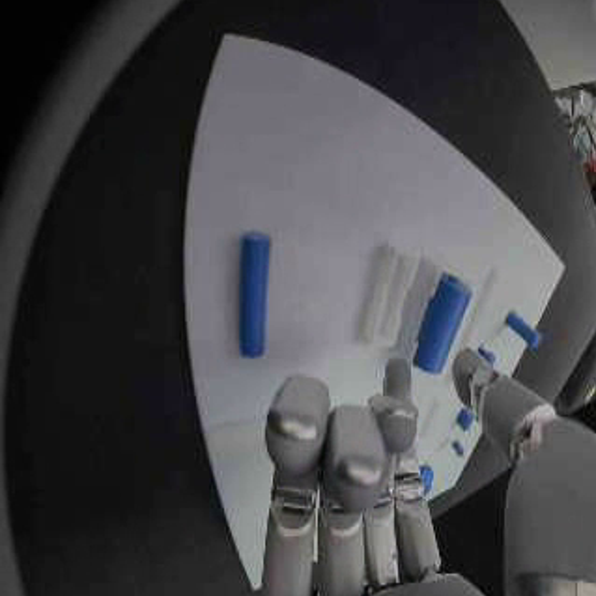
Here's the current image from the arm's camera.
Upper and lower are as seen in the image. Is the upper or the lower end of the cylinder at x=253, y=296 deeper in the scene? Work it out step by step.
Ends: upper x=255, y=232; lower x=255, y=358
Axis, lower to upper (right, down, forward): [0.06, -0.92, -0.38]
Result: Lower.
